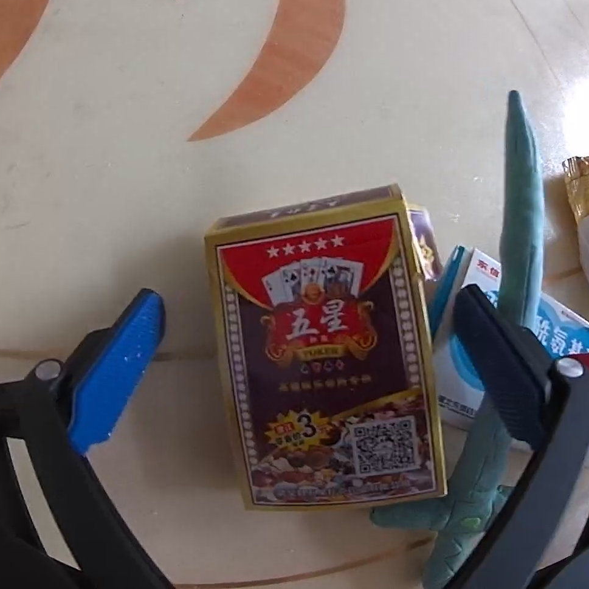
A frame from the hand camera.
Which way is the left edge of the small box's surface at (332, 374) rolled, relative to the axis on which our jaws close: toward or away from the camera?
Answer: away from the camera
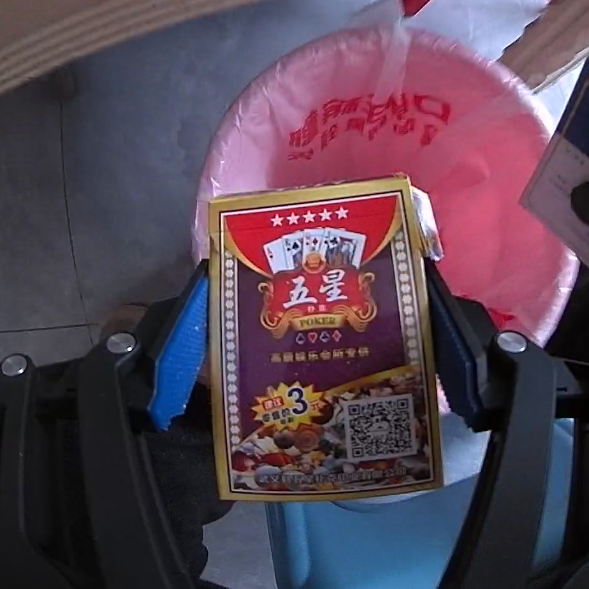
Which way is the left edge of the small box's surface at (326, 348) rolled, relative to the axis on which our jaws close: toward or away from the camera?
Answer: away from the camera
